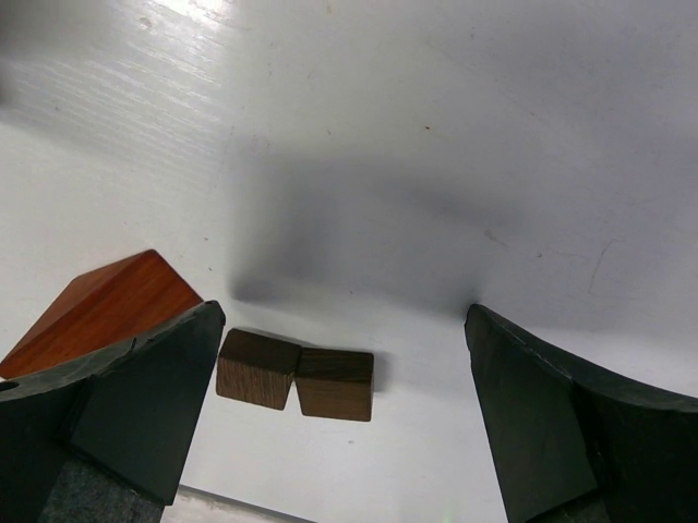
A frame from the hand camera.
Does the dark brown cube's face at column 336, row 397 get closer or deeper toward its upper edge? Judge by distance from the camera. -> Closer
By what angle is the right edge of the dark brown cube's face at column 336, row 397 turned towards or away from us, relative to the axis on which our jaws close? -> Towards us by 6 degrees
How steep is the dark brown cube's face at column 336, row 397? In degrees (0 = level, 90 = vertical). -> 2 degrees
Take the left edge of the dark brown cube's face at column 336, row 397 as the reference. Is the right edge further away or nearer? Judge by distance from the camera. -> Nearer
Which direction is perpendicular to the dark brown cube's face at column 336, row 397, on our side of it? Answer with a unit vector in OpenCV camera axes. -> (-0.13, 0.64, -0.76)
